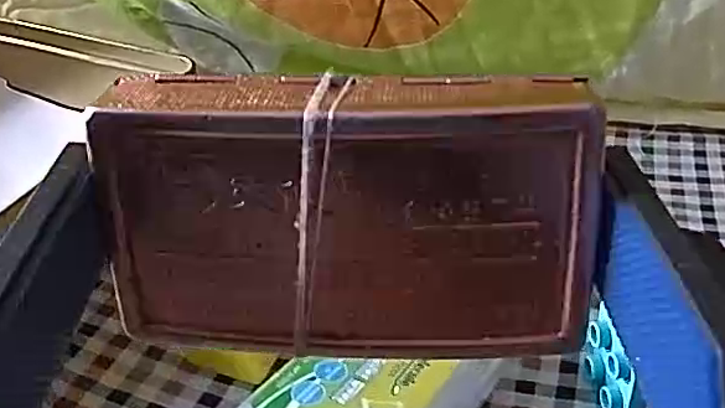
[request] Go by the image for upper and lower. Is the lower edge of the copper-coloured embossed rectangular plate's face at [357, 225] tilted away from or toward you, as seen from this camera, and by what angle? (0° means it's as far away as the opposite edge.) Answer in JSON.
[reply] {"direction": "away", "degrees": 26}
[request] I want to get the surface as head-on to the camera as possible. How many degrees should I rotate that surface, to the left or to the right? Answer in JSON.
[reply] {"turn": "right", "degrees": 6}
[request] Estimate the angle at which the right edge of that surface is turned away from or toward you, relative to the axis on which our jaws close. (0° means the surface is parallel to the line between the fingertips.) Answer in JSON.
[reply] {"direction": "toward", "degrees": 6}
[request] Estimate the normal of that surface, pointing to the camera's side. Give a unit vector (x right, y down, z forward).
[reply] (-0.08, 0.41, -0.91)
